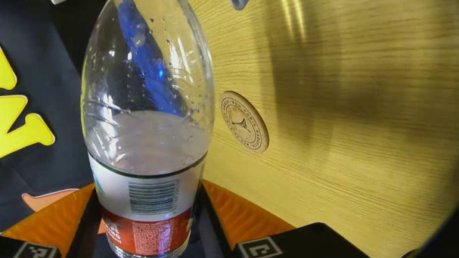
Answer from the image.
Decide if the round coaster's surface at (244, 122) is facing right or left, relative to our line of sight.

left

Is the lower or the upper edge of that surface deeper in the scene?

the lower edge

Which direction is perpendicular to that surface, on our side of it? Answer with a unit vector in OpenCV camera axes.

x=-0.77, y=0.52, z=-0.37

